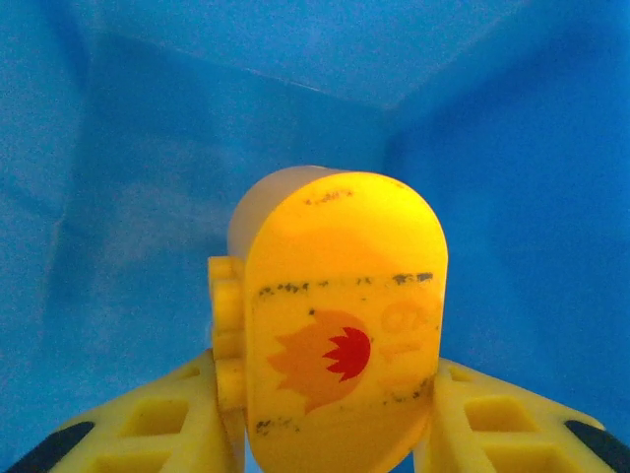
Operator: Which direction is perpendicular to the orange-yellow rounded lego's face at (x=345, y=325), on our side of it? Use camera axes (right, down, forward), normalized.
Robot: (0.27, 0.16, -0.95)
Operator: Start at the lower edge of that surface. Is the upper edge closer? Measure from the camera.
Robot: yes
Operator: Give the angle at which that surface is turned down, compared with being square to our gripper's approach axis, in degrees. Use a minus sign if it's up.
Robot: -16
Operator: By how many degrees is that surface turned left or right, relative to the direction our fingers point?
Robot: 18 degrees right
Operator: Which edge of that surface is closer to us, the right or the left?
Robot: the left edge
